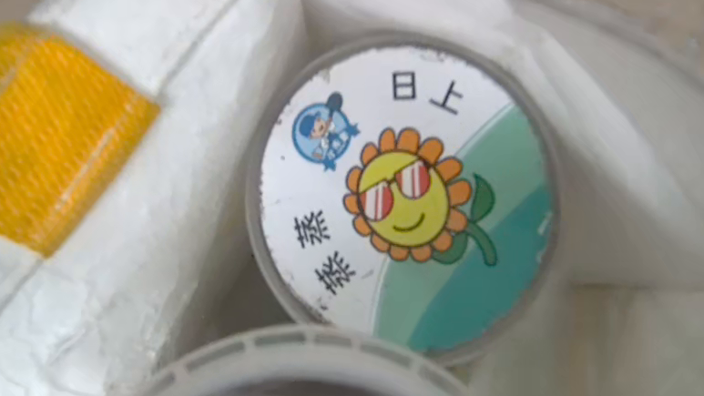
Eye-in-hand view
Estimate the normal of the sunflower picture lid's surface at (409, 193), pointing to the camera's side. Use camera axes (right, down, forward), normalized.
x=0.03, y=-0.17, z=-0.98
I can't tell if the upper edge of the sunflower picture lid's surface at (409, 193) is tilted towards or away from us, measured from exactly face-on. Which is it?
Away
